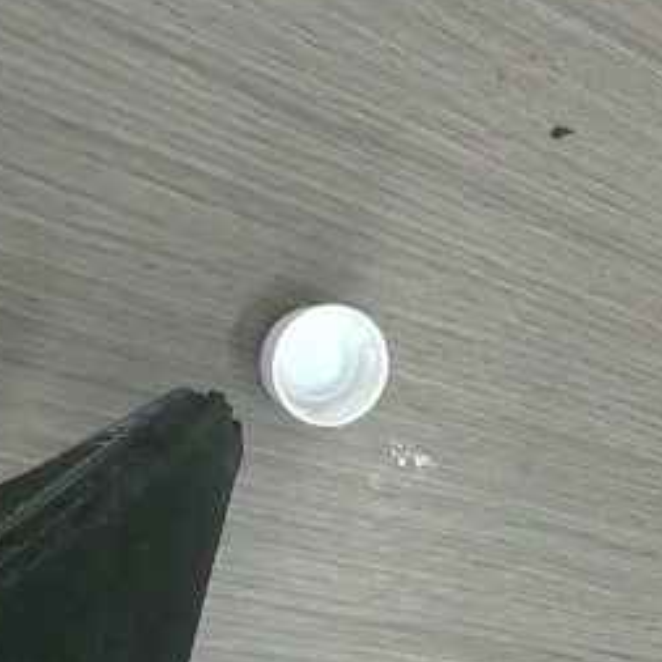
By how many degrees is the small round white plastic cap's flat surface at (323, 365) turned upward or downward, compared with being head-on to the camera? Downward by 6 degrees.
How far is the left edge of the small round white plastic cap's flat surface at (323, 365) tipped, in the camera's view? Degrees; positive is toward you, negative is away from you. 20
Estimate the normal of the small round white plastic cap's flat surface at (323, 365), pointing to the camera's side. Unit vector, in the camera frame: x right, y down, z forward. [0.34, 0.07, -0.94]
